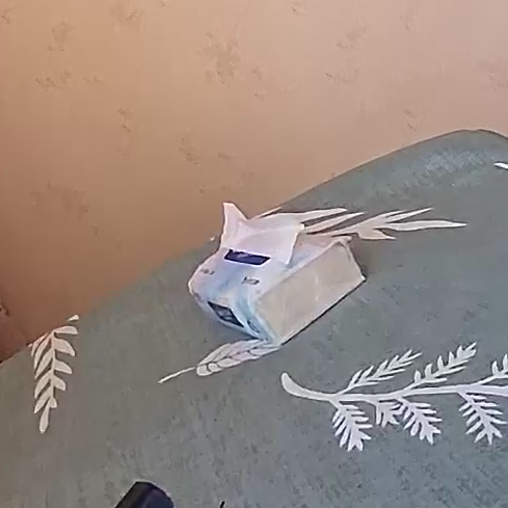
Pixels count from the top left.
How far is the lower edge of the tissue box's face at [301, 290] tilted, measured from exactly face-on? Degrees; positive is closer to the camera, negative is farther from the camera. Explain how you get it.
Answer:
Normal (right, down, forward): x=0.40, y=0.04, z=-0.92
Result: -5
